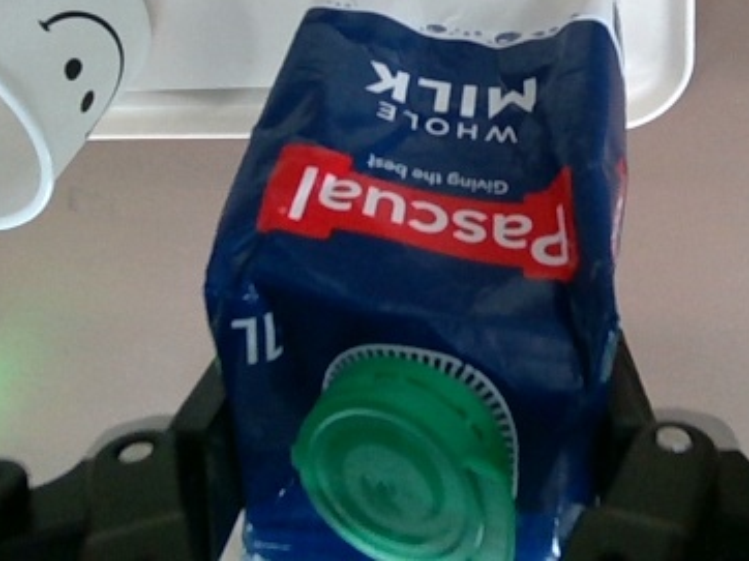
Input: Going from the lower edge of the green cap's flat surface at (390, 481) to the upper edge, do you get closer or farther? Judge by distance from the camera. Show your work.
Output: Normal (right, down, forward): [-0.33, 0.58, -0.74]
Result: Closer.
